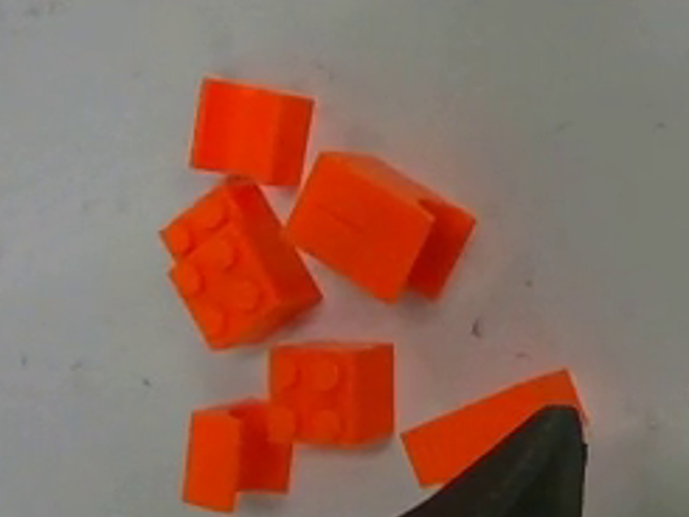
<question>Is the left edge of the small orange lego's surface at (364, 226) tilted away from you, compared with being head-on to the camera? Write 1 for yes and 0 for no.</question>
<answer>1</answer>
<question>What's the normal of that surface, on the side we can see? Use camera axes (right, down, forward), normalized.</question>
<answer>x=-0.52, y=0.02, z=-0.86</answer>
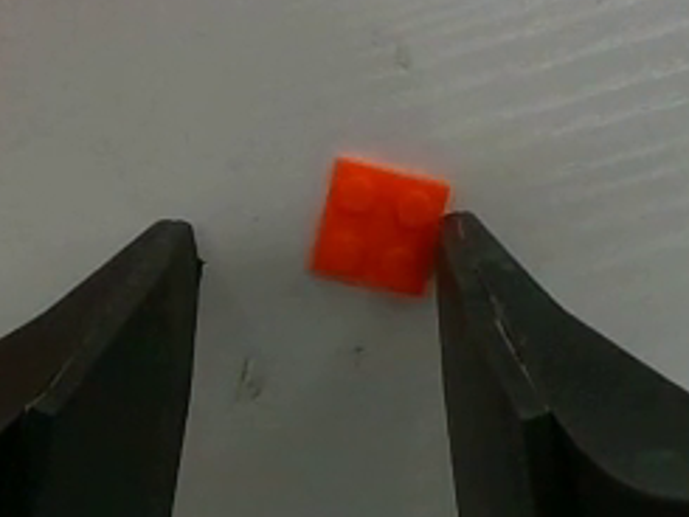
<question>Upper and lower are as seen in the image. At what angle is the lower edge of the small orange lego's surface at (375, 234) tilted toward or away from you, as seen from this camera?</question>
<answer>10° away from me</answer>
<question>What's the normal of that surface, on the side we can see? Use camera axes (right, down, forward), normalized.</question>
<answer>x=-0.03, y=0.20, z=-0.98</answer>
